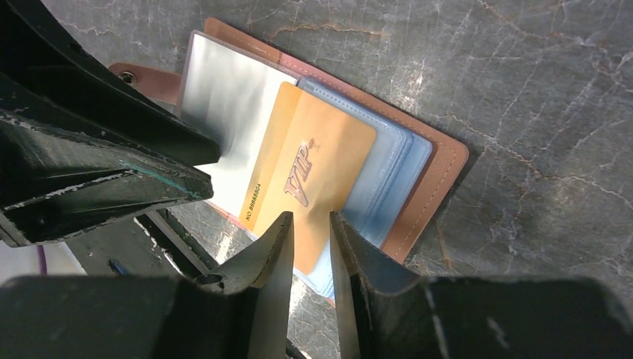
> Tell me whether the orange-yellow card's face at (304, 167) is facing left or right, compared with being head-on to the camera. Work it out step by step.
Normal (right, down, forward): [-0.55, 0.13, -0.82]
Result: Left
